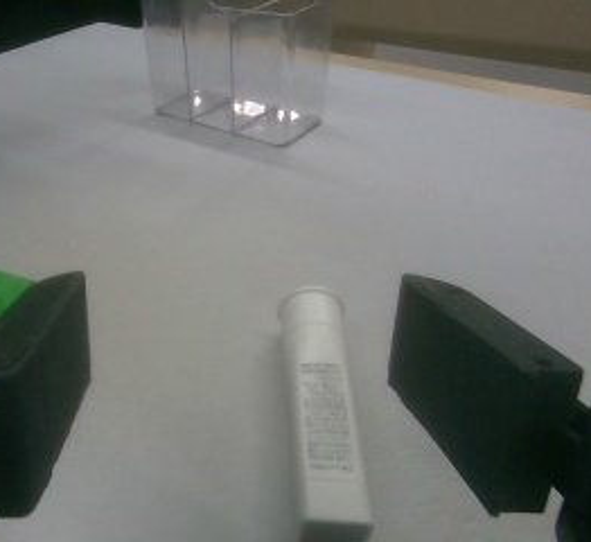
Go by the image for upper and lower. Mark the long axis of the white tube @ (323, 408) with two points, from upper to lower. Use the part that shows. (305, 291) and (342, 541)
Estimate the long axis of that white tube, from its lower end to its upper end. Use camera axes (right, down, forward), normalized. (-0.09, -0.66, 0.74)
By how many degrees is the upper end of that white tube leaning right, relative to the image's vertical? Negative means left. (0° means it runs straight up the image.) -8
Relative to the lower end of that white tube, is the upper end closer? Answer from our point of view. No.
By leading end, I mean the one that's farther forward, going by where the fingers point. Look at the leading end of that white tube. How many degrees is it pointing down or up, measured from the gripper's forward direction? Up by 25°.
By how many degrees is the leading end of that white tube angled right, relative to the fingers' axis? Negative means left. 4
